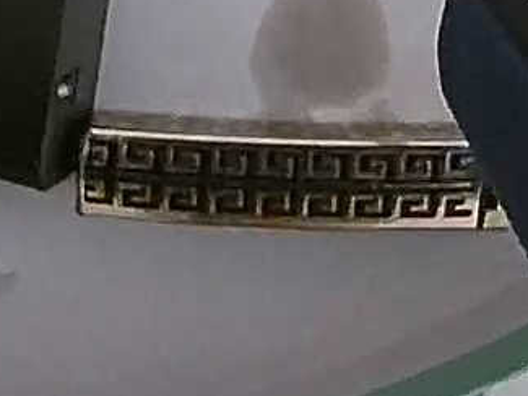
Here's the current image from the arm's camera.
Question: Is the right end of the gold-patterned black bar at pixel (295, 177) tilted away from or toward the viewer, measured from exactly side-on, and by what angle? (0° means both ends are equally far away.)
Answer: Away from the viewer by 6 deg.

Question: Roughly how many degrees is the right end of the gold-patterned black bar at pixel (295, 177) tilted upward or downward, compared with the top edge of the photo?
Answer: Downward by 2 deg.

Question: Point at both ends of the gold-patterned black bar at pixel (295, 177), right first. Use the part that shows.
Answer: (510, 177) and (80, 162)

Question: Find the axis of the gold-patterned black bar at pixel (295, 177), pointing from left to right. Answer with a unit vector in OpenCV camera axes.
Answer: (1.00, 0.07, 0.06)

